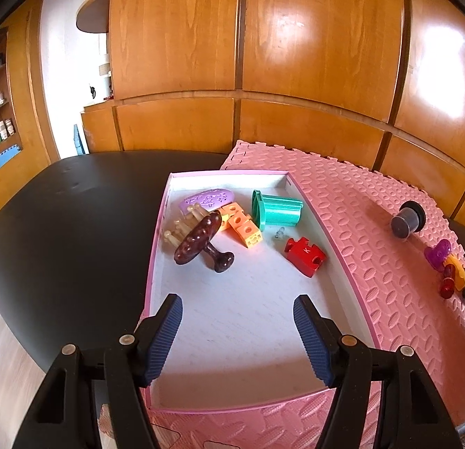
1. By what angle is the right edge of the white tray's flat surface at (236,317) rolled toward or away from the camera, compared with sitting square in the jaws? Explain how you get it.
Normal (right, down, forward): [0.05, -0.73, -0.68]
Line between the fingertips: [1.00, 0.01, -0.01]
Result: 3 degrees away
